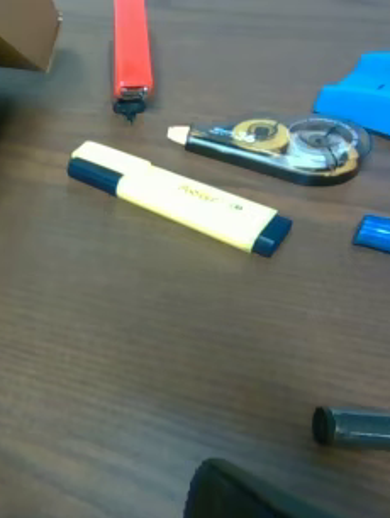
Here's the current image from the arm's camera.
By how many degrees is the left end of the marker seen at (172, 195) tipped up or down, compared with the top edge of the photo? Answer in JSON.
{"direction": "up", "degrees": 22}
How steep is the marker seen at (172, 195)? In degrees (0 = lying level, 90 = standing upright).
0°
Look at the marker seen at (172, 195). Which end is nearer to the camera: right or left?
Right
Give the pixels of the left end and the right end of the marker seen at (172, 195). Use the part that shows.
(72, 155) and (282, 241)
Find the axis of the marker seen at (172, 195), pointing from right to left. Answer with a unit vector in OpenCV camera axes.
x=-0.86, y=-0.46, z=0.21
